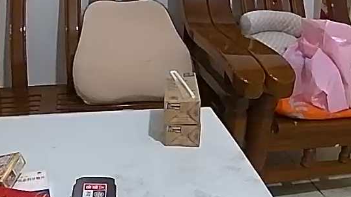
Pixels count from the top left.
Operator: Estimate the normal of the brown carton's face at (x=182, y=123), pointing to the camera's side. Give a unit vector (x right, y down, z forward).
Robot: x=0.01, y=0.41, z=-0.91
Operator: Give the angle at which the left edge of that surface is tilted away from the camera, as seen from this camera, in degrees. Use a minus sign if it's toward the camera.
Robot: -1
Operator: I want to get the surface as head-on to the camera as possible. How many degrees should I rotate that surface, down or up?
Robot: Turn it up by 28°
